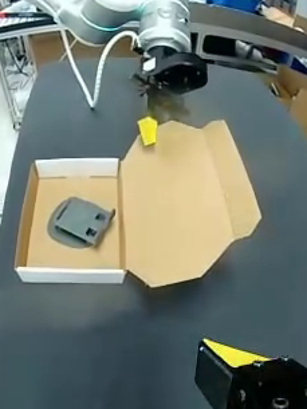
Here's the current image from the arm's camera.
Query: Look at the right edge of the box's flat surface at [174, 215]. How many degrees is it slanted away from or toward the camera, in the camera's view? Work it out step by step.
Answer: Normal (right, down, forward): (-0.32, -0.51, -0.80)
Result: 17° toward the camera.
